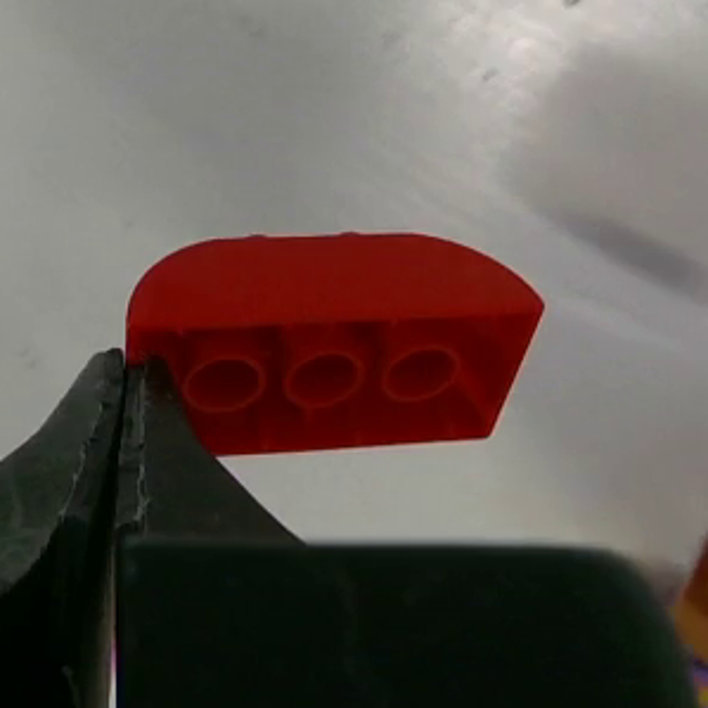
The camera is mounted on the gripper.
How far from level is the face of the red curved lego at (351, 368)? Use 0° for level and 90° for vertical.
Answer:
46°.
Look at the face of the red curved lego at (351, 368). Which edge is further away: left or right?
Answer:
The right edge.
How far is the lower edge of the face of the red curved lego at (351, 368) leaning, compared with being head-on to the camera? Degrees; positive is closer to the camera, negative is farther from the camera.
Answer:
-42
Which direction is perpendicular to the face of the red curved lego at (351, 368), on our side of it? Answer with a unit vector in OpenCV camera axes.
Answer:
[0.24, 0.64, -0.73]
